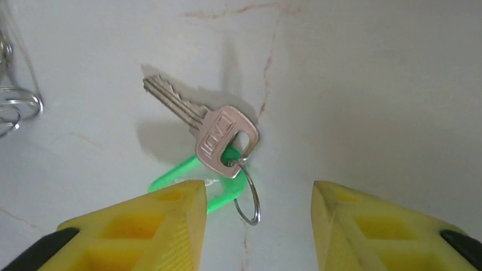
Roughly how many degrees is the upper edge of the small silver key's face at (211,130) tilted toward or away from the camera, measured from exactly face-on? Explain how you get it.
Normal (right, down, forward): [-0.41, 0.12, -0.91]
Result: 7 degrees toward
